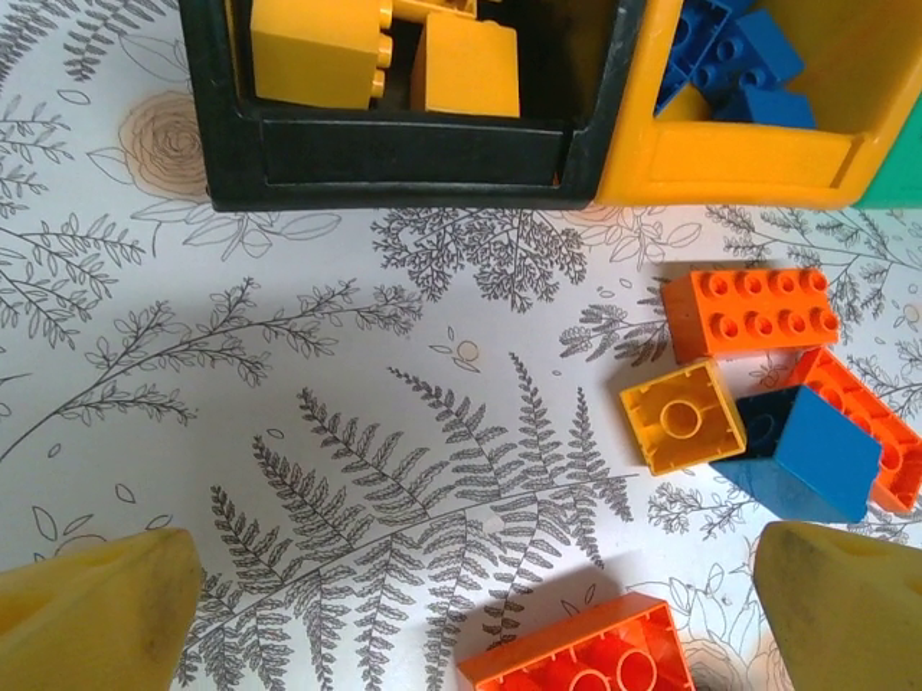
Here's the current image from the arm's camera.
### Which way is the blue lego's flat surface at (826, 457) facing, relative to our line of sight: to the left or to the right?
right

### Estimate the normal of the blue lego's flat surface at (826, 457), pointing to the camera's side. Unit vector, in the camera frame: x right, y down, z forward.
(0.26, -0.23, -0.94)

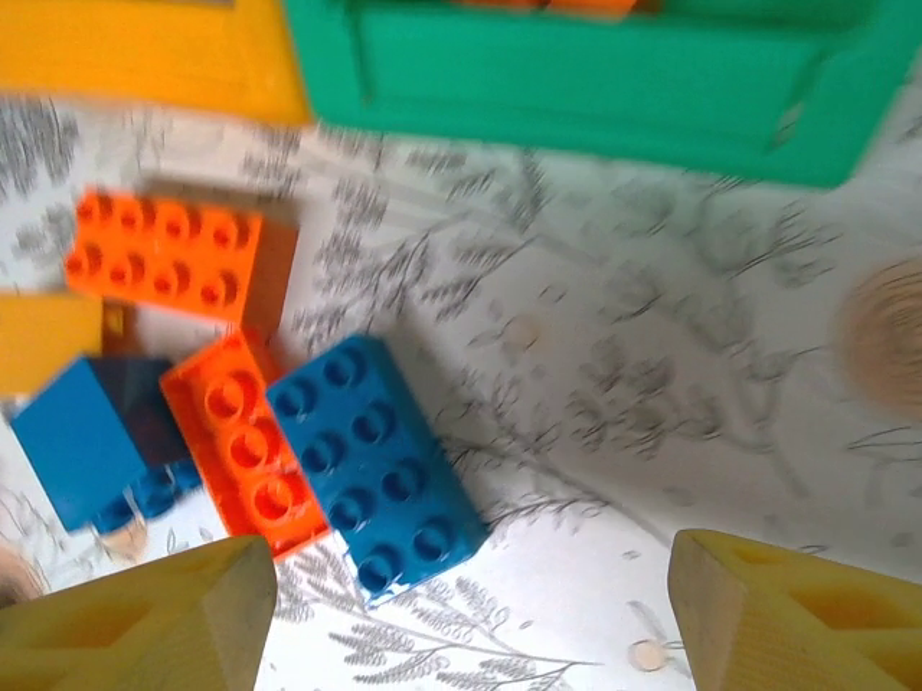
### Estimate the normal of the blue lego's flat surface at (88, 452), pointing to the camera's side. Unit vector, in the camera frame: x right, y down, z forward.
(-0.24, -0.04, -0.97)

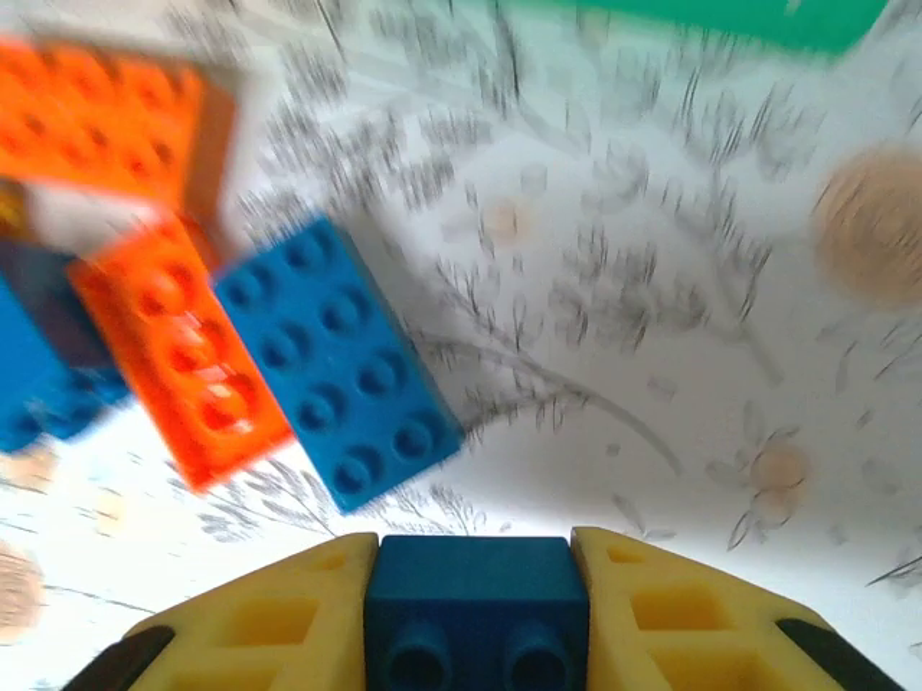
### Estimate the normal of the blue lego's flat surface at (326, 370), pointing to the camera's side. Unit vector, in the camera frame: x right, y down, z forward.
(-0.08, -0.01, -1.00)

